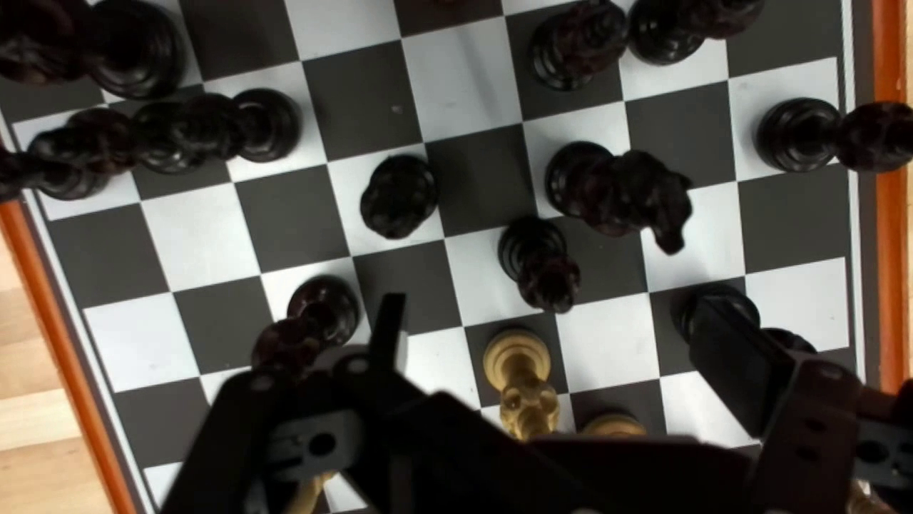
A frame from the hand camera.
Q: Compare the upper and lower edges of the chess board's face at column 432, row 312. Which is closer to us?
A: The upper edge
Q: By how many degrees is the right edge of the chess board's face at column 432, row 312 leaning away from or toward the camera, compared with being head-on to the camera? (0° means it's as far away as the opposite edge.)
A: Toward the camera by 3°
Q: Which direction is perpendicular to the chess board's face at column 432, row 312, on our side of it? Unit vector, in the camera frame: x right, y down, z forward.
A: x=-0.01, y=0.24, z=-0.97
